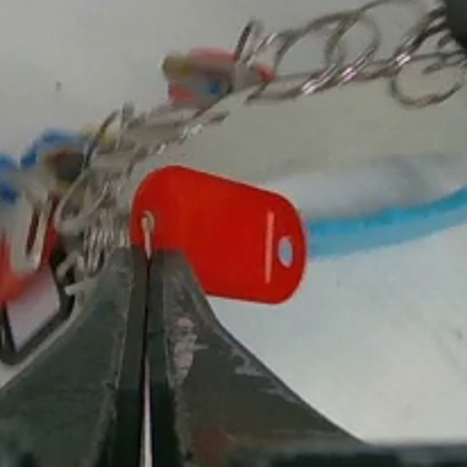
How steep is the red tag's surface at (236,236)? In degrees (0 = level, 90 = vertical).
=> 27 deg.
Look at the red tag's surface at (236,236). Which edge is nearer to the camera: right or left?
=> The left edge.
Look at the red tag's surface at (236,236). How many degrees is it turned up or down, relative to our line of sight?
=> 8 deg up.
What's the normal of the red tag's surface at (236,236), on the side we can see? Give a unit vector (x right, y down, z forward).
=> x=0.71, y=-0.10, z=-0.69
